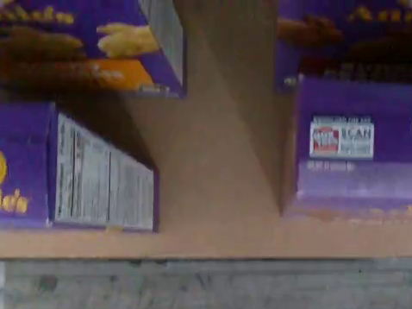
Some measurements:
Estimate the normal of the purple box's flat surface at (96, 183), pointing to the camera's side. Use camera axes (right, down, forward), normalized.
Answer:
[0.99, 0.00, -0.11]
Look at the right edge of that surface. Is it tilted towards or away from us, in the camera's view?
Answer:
away
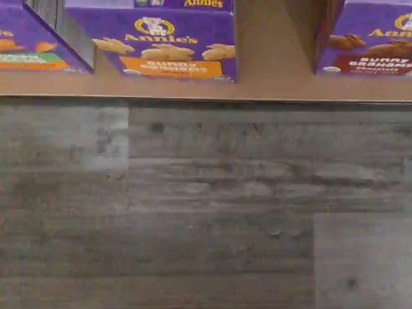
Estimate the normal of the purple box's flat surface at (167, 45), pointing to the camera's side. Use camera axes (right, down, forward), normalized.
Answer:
[-0.03, 0.99, -0.15]
